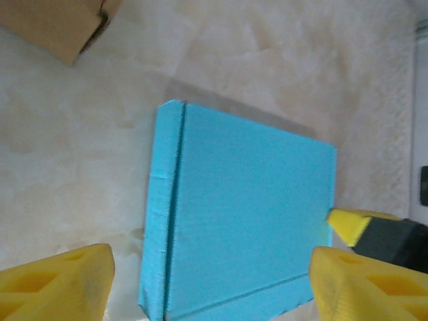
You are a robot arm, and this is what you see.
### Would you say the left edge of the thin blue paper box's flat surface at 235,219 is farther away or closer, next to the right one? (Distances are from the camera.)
Closer.

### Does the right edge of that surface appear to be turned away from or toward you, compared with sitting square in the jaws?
Away from me.

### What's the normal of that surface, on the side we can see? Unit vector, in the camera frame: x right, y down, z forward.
(0.65, 0.03, -0.76)

